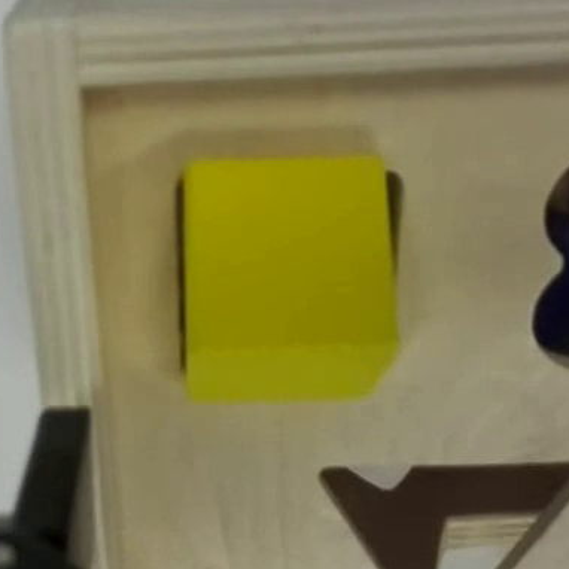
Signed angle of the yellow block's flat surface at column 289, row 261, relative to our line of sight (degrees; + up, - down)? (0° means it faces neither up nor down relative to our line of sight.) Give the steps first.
Normal (right, down, forward): x=0.03, y=-0.17, z=-0.98
Result: 11
